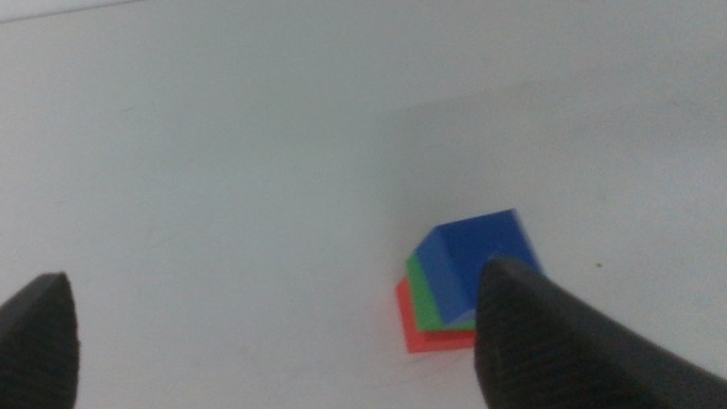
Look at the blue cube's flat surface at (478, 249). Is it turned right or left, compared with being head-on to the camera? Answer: Right.
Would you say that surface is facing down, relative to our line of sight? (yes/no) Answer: No.
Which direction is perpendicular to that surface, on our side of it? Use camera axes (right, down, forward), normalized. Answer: x=0.19, y=-0.47, z=-0.86
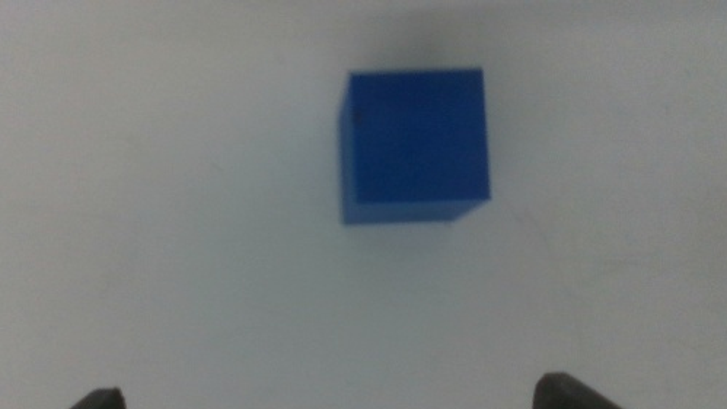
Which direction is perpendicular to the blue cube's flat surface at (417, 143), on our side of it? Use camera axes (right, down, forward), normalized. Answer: x=0.10, y=-0.22, z=-0.97
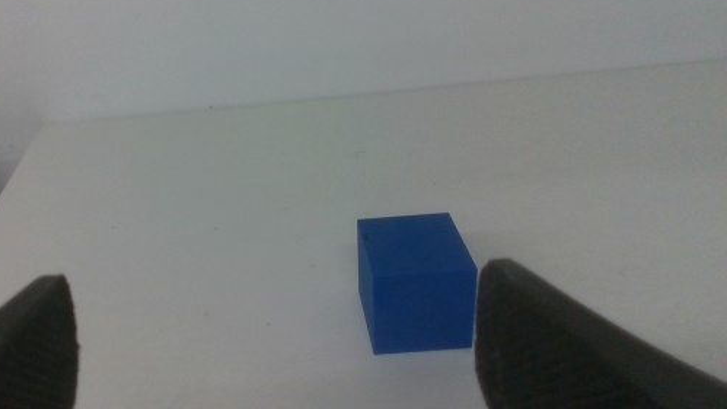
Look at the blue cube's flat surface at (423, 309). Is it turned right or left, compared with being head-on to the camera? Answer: Right.
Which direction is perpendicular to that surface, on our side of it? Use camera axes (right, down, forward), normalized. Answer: x=0.12, y=0.54, z=-0.83
